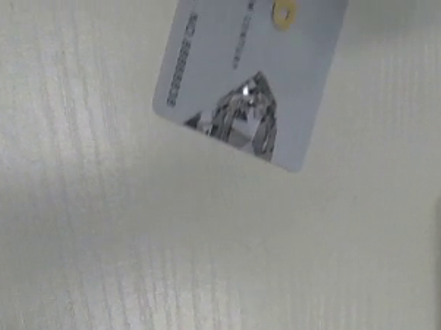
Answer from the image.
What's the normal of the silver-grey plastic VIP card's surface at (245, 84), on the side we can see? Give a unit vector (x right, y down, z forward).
x=0.52, y=-0.07, z=-0.85
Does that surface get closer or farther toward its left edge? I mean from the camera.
closer
